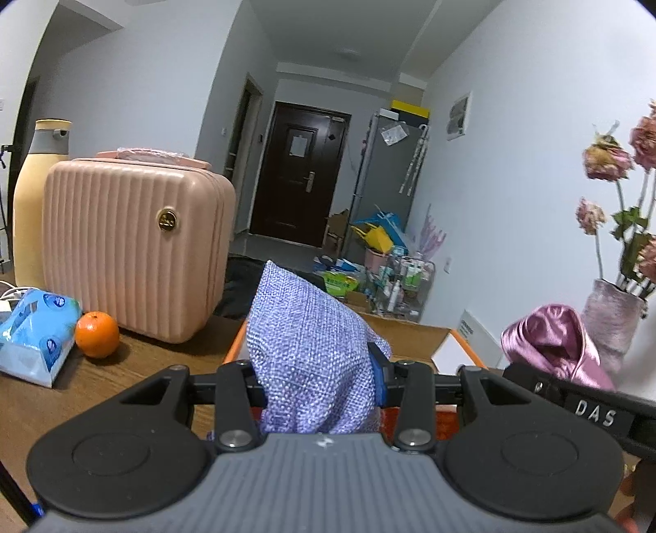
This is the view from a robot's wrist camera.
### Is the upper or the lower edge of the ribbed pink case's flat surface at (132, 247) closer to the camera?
Upper

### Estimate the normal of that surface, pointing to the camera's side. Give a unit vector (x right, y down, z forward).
(0.03, 0.26, -0.96)

